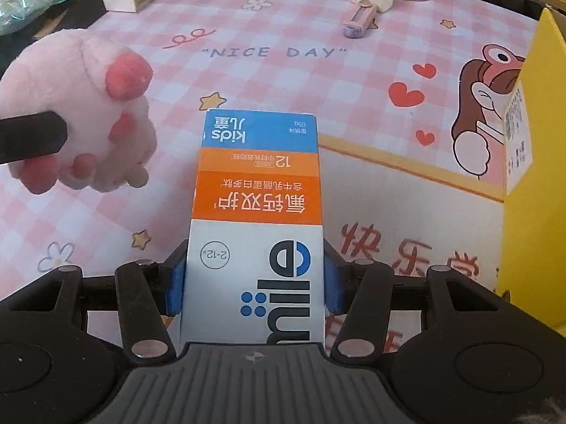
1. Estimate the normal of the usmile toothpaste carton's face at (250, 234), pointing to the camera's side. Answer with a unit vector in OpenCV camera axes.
[0.10, -0.37, -0.92]
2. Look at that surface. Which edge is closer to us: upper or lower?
lower
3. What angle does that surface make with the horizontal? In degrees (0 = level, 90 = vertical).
12 degrees
